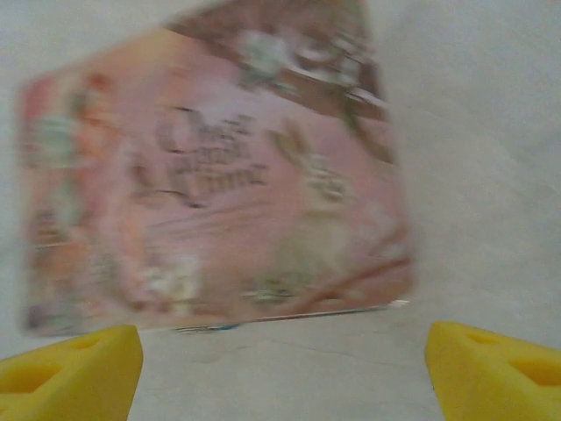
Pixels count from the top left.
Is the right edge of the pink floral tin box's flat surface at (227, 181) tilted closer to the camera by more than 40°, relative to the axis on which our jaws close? no
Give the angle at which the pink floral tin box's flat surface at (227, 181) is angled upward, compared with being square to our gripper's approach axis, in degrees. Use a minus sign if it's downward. 31
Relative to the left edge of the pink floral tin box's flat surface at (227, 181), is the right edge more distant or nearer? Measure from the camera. nearer
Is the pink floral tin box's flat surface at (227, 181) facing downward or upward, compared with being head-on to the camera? up
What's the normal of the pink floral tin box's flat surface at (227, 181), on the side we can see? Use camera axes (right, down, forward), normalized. (-0.32, -0.08, -0.94)
